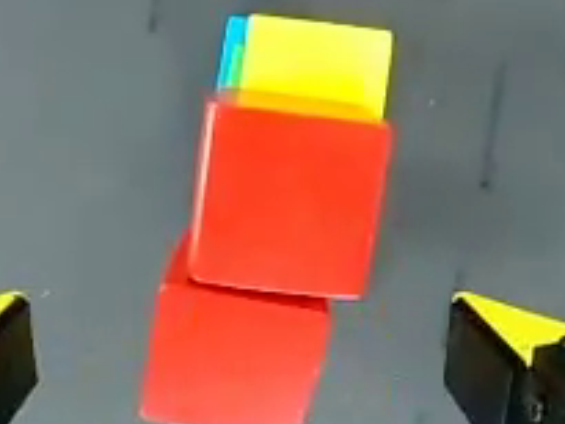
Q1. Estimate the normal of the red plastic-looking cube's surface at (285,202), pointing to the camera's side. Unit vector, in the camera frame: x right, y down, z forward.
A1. [0.02, 0.35, -0.94]

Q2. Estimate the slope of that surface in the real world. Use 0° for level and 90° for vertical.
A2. 4 degrees

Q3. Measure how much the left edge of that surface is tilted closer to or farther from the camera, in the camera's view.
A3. 1 degree closer

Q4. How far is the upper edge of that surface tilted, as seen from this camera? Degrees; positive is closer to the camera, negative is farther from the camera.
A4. 19

